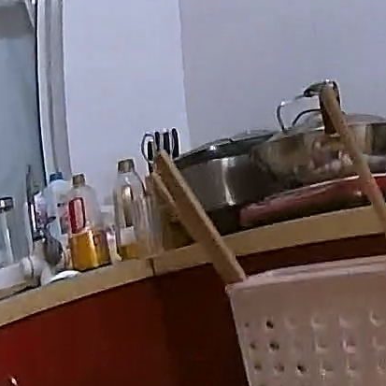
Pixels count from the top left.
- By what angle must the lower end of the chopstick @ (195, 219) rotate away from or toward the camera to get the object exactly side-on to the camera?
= turn it 3° away from the camera
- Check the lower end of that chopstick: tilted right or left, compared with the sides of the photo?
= right
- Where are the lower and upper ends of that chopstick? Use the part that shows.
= (238, 284) and (152, 155)
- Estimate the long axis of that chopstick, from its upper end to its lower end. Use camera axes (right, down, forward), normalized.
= x=0.56, y=0.82, z=-0.10
